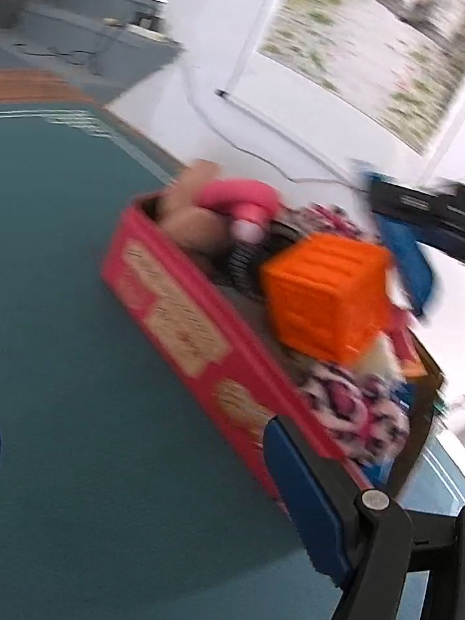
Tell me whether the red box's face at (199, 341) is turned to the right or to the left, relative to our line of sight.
left
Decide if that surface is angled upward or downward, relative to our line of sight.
down
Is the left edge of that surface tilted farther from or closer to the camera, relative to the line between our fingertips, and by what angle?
49 deg farther
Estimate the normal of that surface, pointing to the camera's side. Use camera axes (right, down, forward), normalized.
(-0.56, 0.17, -0.81)
